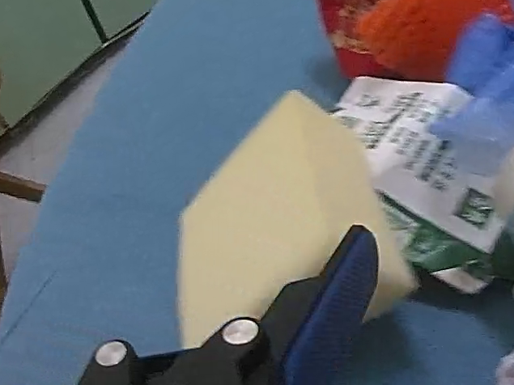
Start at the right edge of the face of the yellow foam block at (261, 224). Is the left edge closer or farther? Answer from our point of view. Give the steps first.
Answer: Normal (right, down, forward): (-0.77, -0.40, -0.49)
Result: farther
